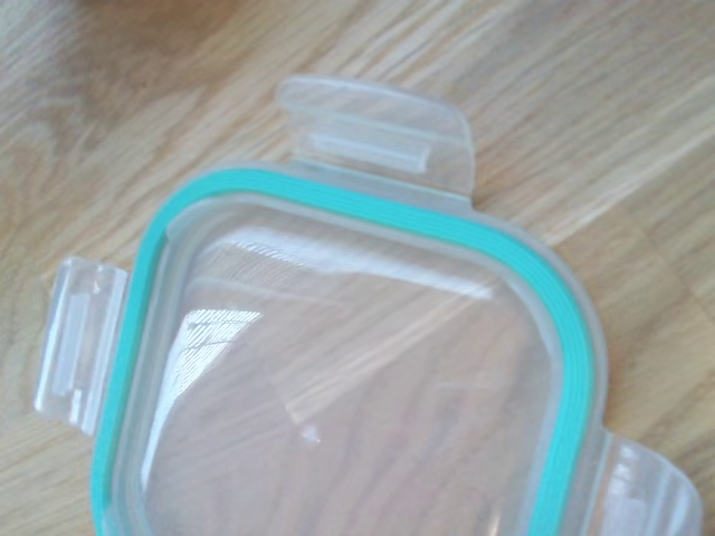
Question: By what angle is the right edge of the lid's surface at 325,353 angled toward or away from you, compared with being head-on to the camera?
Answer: 23° toward me

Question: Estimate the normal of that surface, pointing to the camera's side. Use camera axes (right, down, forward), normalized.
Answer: (-0.35, -0.02, -0.94)

